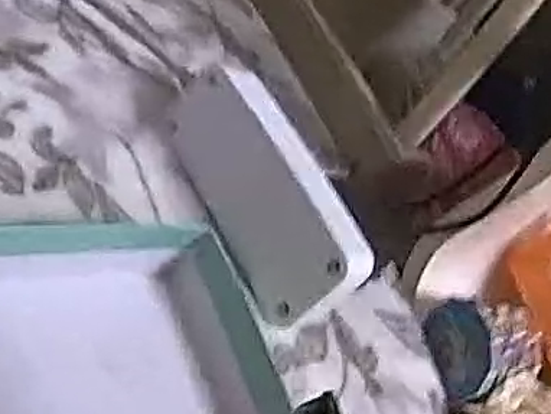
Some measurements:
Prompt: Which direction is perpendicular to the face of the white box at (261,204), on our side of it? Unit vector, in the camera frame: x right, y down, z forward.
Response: (-0.51, 0.00, -0.86)

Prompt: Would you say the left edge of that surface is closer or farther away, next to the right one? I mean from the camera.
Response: Farther away.

